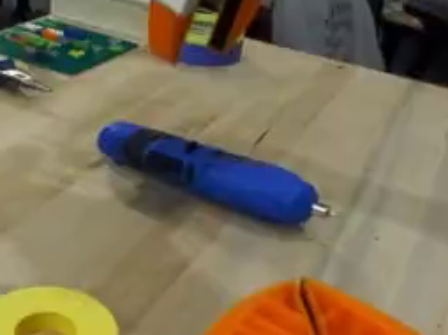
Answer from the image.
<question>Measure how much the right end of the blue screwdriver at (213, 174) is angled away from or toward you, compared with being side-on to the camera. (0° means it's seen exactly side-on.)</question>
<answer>toward me by 22°</answer>
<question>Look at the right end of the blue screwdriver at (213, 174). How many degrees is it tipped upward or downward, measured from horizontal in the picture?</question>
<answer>downward by 19°</answer>
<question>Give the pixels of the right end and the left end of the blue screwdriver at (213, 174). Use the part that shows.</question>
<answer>(330, 215) and (99, 134)</answer>
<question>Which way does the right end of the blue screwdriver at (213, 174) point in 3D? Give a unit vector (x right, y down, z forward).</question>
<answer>(0.88, 0.31, -0.36)</answer>
